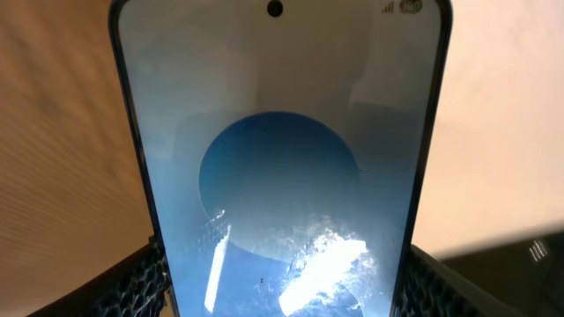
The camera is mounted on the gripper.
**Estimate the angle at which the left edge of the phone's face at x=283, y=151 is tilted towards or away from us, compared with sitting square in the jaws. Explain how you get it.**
Normal (right, down, forward): [-0.05, 0.32, -0.95]
Line between the fingertips: [1.00, 0.01, -0.01]
Result: 2° away from us.

